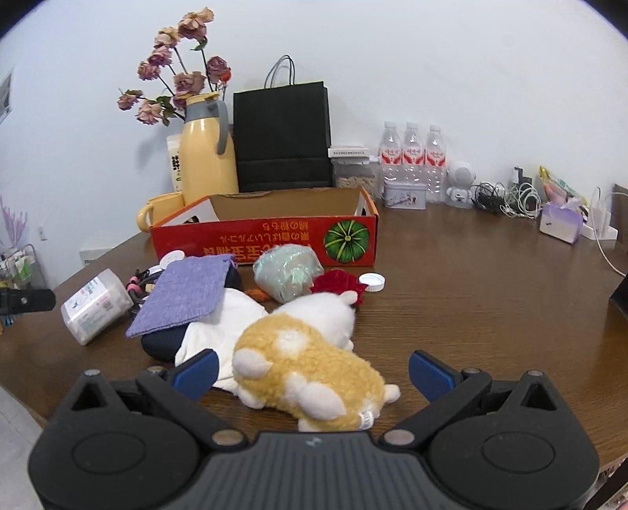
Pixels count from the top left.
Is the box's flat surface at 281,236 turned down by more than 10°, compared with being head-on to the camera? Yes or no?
yes
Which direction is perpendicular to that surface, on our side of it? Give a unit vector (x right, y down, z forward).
x=-0.07, y=0.41, z=-0.91
